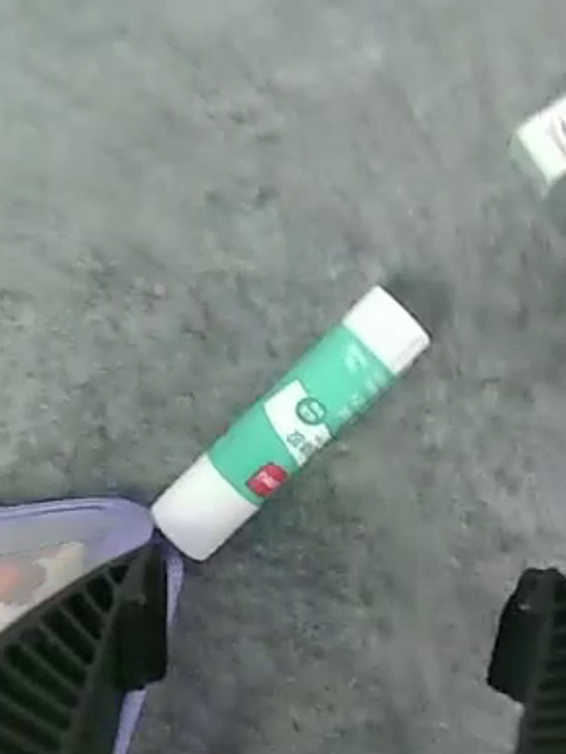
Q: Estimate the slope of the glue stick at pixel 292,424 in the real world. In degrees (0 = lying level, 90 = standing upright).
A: 1 degree
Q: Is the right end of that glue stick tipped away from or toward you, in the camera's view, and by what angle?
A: toward me by 4 degrees
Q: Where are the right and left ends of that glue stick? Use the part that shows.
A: 415,305 and 171,540
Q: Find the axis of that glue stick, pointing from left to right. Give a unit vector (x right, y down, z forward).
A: x=0.72, y=-0.70, z=-0.03
